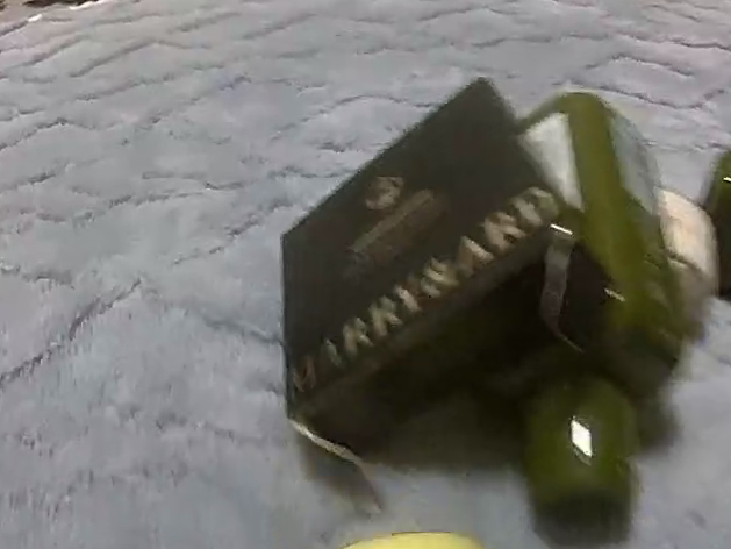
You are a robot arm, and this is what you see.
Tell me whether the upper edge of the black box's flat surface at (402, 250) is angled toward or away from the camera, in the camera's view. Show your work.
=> Normal (right, down, forward): (-0.65, -0.50, -0.57)
Result: Away from the camera
